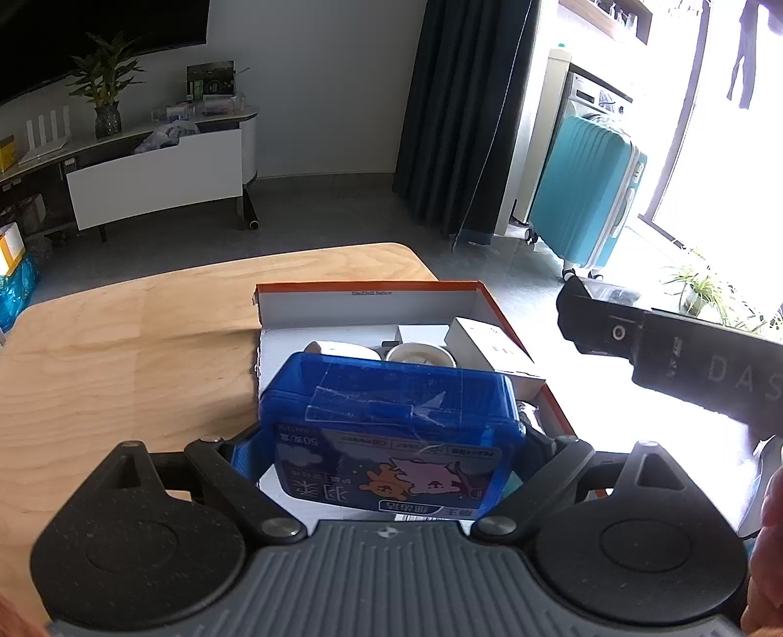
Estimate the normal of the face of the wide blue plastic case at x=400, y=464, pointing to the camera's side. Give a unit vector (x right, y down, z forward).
[-0.12, 0.34, -0.93]
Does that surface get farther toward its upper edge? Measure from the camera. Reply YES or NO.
NO
